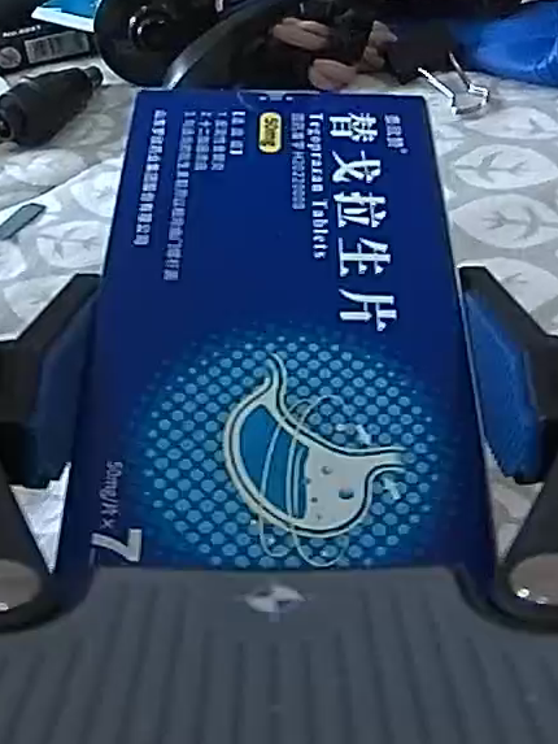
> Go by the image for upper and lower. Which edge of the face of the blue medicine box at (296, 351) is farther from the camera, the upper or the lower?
Upper
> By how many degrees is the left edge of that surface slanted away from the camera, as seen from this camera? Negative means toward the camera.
-1
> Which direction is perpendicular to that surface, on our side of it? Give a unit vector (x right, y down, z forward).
x=0.01, y=-0.54, z=-0.84
